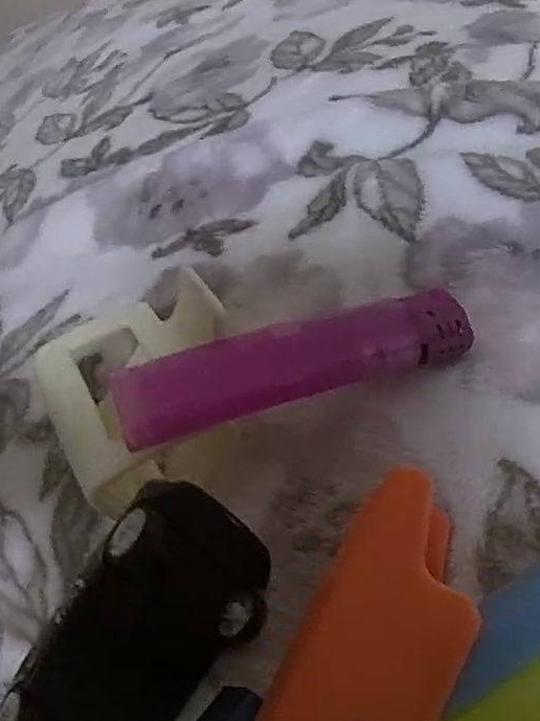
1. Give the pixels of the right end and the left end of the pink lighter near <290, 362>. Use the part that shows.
<469, 317> and <116, 418>
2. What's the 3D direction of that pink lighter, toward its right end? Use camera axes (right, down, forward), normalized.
(0.95, -0.25, 0.21)
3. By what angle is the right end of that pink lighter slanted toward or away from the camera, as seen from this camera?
Away from the camera by 15 deg
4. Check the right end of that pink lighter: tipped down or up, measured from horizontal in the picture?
Up
